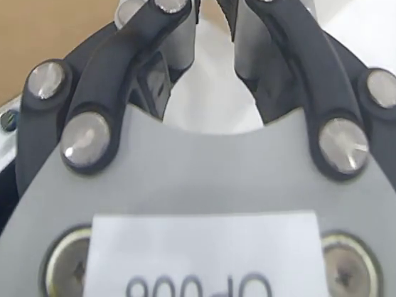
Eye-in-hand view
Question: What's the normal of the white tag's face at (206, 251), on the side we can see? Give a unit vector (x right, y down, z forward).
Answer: (-0.04, -0.26, -0.96)

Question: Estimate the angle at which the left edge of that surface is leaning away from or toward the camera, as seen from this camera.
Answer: Away by 1°.

